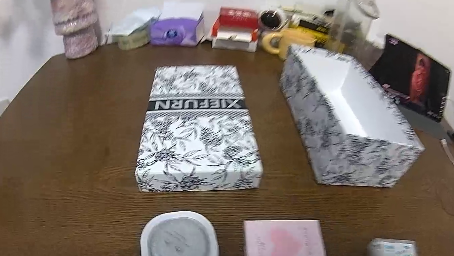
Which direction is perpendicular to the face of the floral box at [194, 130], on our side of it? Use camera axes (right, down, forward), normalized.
x=0.09, y=-0.76, z=-0.64
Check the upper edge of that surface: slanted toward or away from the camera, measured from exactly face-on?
Away
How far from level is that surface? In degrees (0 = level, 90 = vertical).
1°
